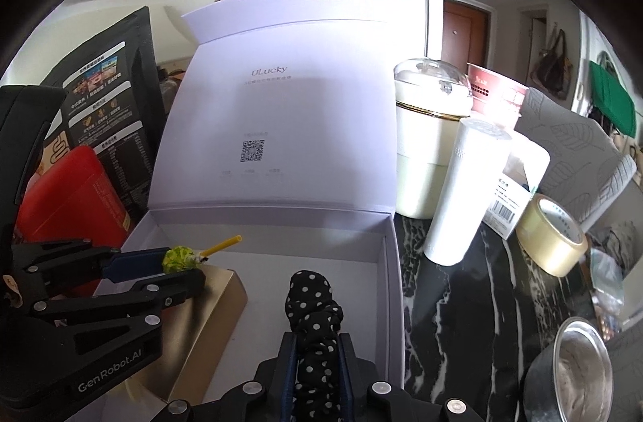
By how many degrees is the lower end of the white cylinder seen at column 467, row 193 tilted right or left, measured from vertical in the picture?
21° left.

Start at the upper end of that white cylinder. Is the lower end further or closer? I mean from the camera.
Further.

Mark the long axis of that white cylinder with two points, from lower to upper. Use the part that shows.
column 436, row 264 and column 490, row 120

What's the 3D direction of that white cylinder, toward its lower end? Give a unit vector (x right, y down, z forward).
(0.03, 0.78, 0.63)

